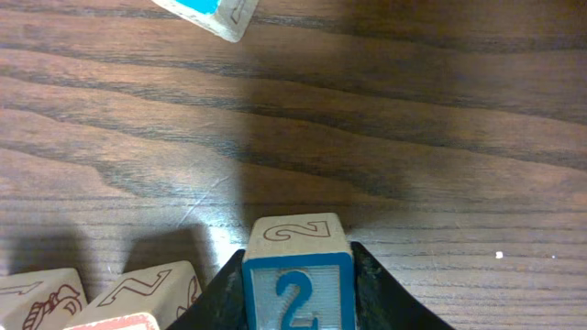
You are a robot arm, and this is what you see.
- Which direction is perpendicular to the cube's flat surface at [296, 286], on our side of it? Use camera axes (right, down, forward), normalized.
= (0.02, 0.13, -0.99)
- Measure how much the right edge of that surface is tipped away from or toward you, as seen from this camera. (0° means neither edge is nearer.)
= 2 degrees away from me.
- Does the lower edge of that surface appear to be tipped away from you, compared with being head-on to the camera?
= Yes.
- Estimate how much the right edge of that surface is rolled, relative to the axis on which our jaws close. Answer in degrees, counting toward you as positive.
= -1
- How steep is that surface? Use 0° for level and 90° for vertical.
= 4 degrees.
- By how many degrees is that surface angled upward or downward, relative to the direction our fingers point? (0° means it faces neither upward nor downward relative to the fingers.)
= 17 degrees upward.
